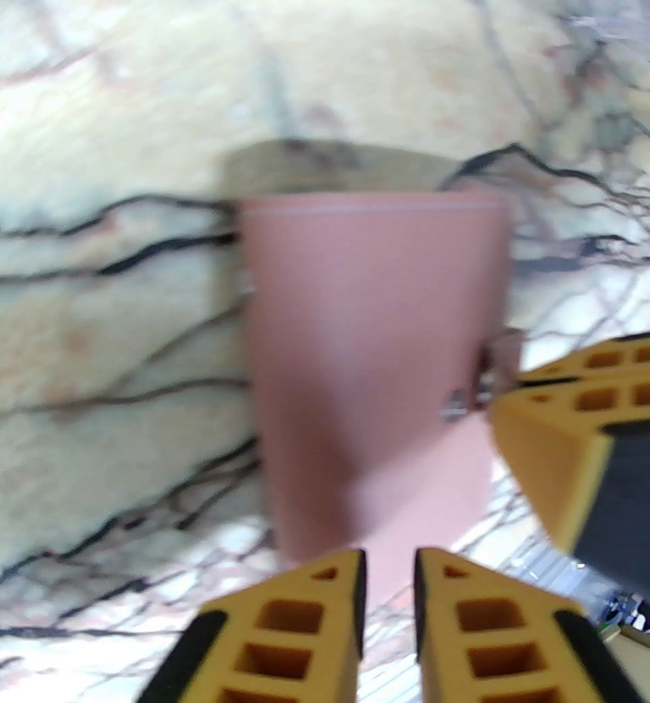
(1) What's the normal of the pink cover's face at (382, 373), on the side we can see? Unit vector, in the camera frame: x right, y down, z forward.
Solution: x=0.57, y=0.25, z=-0.78
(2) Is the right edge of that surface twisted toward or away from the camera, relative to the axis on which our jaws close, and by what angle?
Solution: 40 degrees away
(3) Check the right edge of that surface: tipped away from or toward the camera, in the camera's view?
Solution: away
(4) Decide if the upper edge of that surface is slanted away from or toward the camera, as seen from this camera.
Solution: toward
